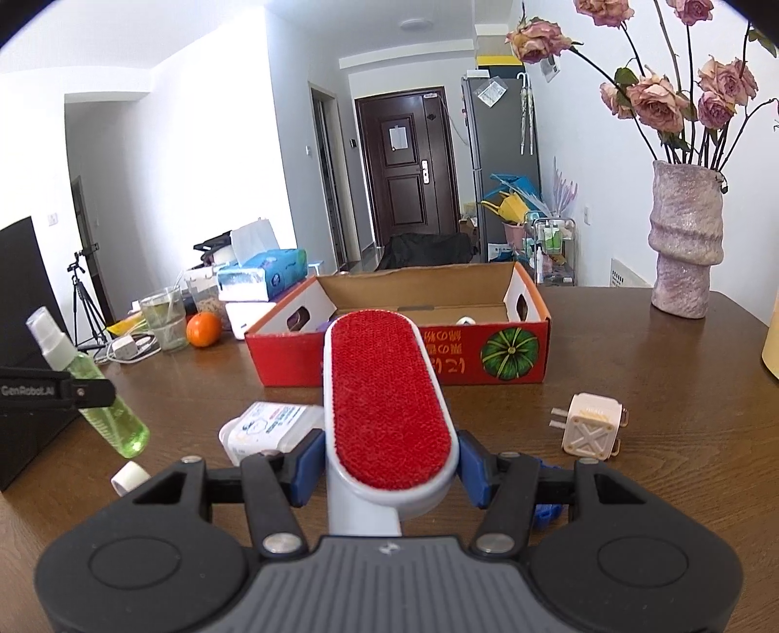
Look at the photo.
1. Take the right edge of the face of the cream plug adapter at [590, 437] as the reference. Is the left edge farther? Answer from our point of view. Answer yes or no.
Yes
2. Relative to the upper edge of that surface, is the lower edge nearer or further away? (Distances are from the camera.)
Further away
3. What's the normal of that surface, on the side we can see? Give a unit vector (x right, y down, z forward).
x=-0.57, y=0.34, z=-0.74
